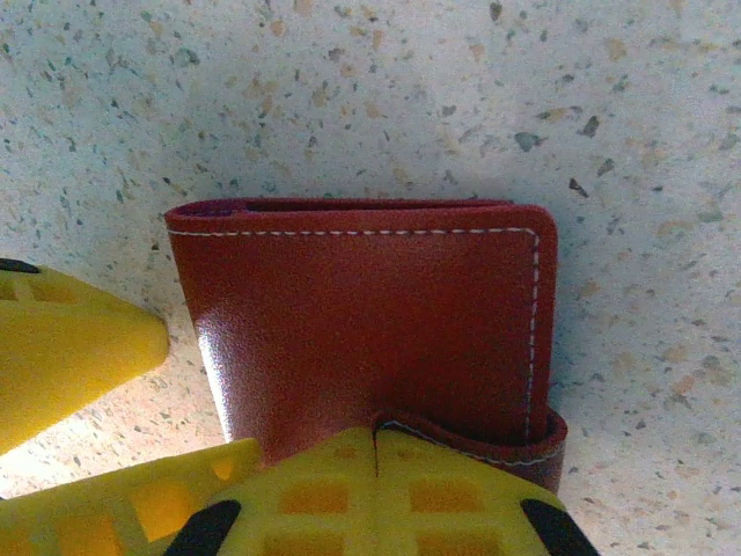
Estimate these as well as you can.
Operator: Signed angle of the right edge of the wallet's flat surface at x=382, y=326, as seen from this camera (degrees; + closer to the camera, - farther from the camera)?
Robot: 19
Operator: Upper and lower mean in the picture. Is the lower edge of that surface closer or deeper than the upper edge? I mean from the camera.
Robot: deeper
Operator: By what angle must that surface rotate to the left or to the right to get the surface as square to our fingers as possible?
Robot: turn it right by 17 degrees
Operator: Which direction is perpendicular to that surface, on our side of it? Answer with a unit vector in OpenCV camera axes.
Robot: [-0.30, 0.39, -0.87]
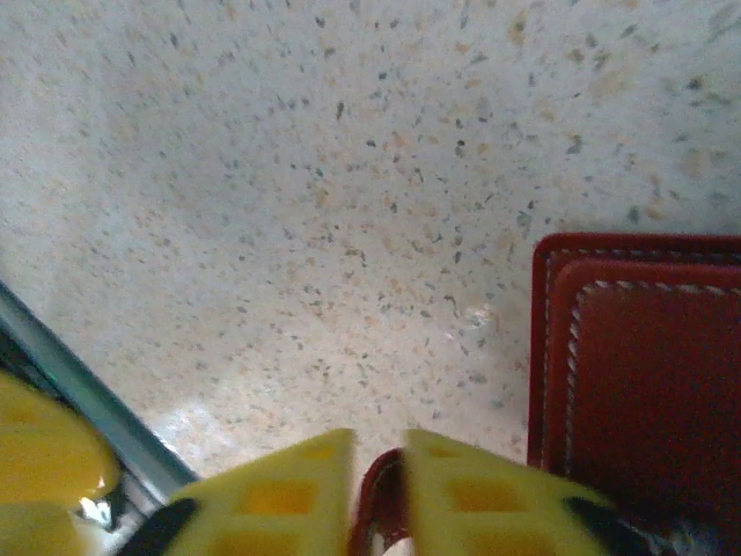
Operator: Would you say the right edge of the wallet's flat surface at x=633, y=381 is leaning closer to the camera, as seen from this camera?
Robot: yes
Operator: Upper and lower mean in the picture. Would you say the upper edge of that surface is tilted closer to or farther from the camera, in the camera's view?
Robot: closer
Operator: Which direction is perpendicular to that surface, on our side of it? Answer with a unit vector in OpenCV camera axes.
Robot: [-0.63, 0.11, -0.77]
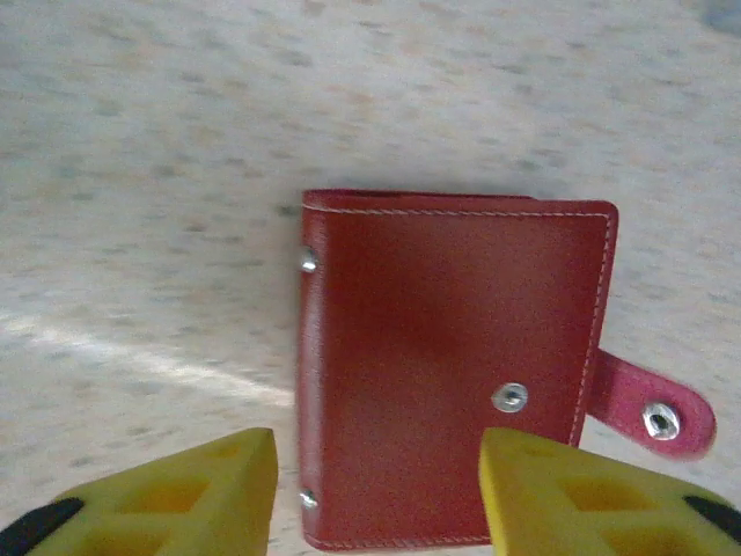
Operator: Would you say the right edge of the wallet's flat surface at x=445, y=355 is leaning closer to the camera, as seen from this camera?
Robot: no
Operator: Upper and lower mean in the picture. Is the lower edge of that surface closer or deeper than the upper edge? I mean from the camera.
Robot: deeper
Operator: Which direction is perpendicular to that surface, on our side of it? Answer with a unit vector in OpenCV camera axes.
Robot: [0.14, 0.30, -0.95]
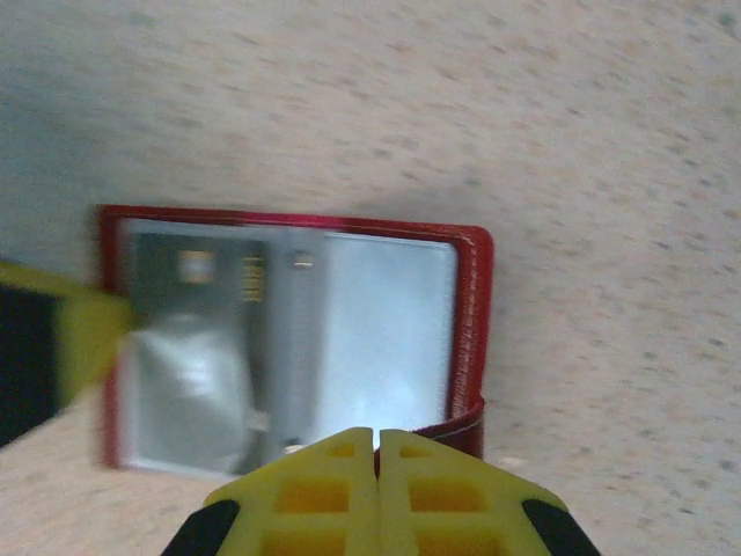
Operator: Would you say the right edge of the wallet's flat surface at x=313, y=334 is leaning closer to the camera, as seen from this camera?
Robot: yes
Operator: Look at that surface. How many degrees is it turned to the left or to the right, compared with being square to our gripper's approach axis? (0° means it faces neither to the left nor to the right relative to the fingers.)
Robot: left by 4 degrees
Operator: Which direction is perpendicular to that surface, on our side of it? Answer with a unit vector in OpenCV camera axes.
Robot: [-0.07, 0.11, -0.99]
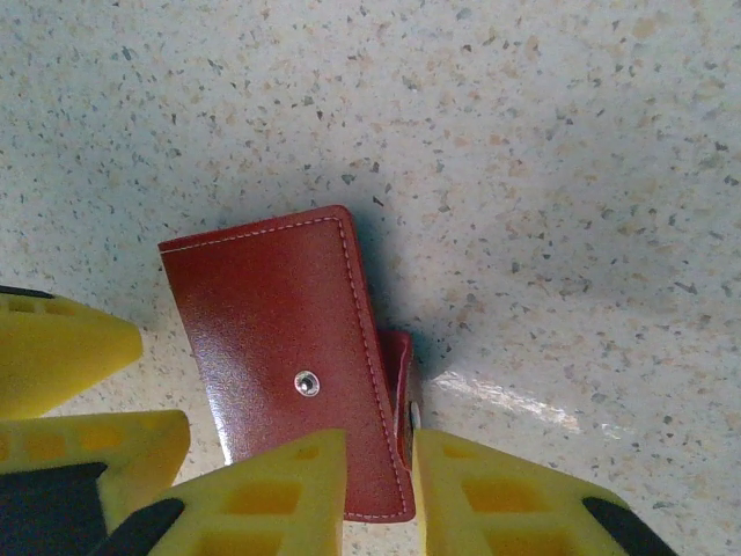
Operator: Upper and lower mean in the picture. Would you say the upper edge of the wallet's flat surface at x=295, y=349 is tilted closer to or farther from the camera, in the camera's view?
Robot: closer
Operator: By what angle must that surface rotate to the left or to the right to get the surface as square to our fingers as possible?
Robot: turn it right by 21 degrees
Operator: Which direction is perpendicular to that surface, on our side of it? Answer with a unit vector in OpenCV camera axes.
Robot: [-0.36, 0.25, -0.90]
